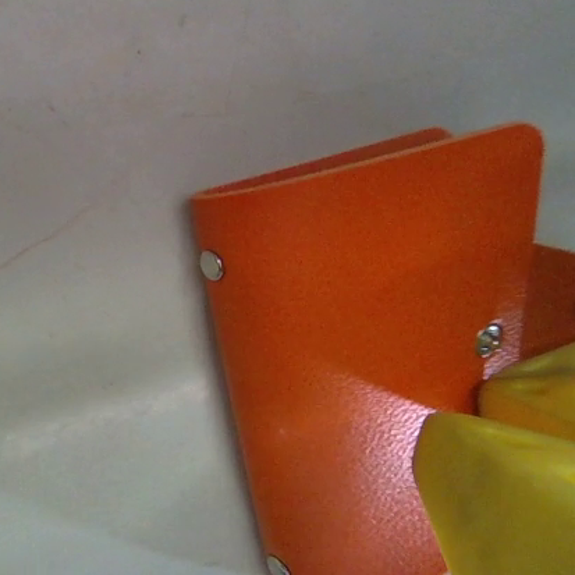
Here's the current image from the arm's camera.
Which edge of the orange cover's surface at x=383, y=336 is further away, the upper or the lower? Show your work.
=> Normal (right, down, forward): (0.49, 0.26, -0.83)
Result: Lower.
